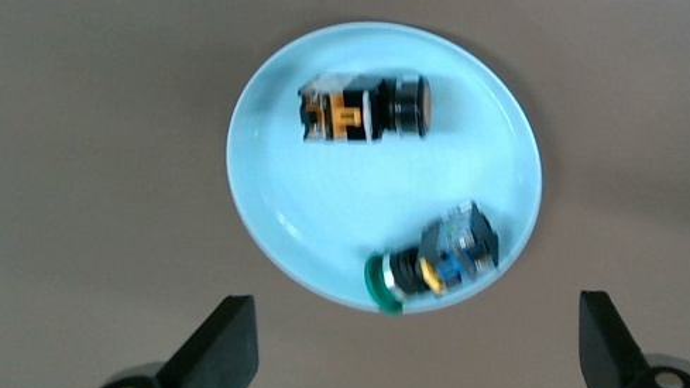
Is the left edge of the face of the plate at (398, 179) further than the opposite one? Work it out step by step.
Normal (right, down, forward): [-0.26, 0.48, -0.84]
Result: yes

